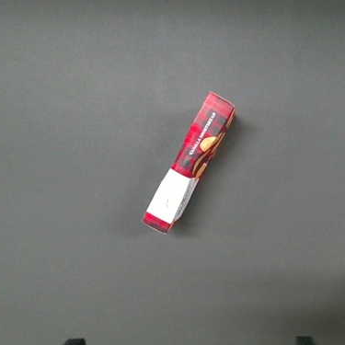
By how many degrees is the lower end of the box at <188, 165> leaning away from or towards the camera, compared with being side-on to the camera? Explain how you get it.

Ends: lower <155, 229>; upper <223, 98>
Axis, upper to lower (right, down, forward): [-0.46, 0.88, 0.12]
Result: away by 5 deg

